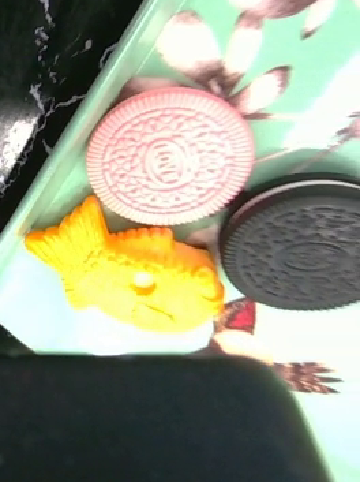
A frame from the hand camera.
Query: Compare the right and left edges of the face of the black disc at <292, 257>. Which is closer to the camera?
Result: The left edge
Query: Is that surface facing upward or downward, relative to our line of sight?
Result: Downward
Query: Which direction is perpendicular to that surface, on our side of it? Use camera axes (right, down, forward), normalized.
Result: x=0.10, y=0.62, z=-0.78
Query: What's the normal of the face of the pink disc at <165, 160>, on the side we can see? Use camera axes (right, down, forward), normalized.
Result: x=0.11, y=0.61, z=-0.78
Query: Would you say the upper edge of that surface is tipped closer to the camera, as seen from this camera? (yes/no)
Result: Yes
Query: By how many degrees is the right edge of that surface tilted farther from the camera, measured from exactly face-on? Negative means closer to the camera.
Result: 7
